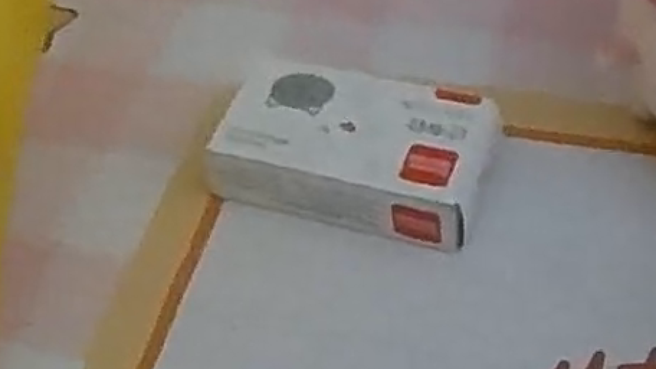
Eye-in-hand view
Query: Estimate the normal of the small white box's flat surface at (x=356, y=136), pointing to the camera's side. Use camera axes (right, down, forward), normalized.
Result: x=-0.11, y=-0.64, z=-0.76
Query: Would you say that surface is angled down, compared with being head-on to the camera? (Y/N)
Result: N
